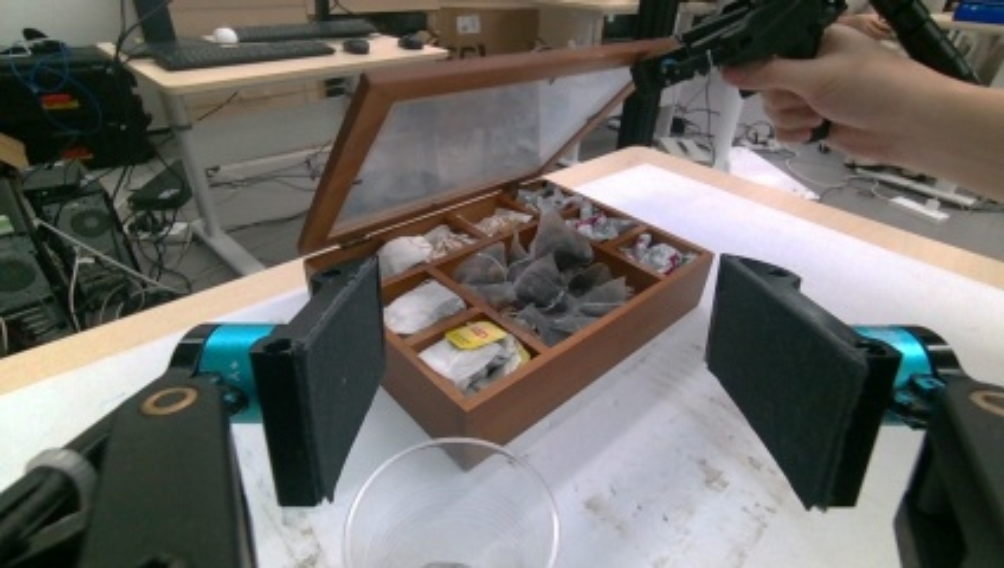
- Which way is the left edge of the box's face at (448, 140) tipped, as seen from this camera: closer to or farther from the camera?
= closer
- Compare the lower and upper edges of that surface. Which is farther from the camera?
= lower
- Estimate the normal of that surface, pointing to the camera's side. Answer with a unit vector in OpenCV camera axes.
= [0.51, 0.85, -0.15]
